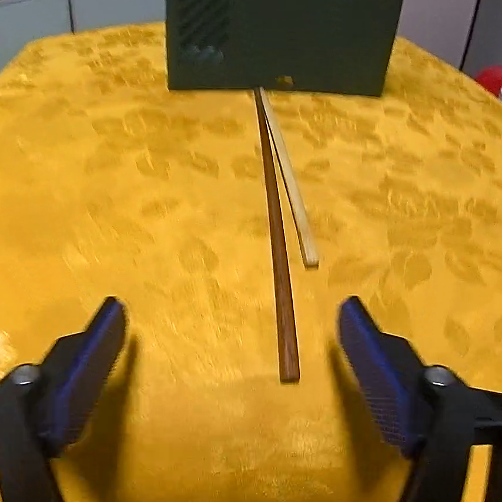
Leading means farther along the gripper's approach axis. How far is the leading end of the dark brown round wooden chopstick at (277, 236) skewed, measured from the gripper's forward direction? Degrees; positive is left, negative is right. -1
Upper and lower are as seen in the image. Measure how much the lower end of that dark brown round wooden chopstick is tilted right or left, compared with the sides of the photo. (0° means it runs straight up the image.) right by 6°
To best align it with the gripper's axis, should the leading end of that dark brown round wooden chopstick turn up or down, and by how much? turn it down by 26°
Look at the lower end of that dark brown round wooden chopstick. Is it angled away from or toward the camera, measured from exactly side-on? toward the camera
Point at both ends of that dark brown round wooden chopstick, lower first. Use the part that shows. (291, 383) and (258, 90)
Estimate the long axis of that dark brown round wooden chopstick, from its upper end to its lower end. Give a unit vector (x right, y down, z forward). (0.03, 0.73, -0.68)
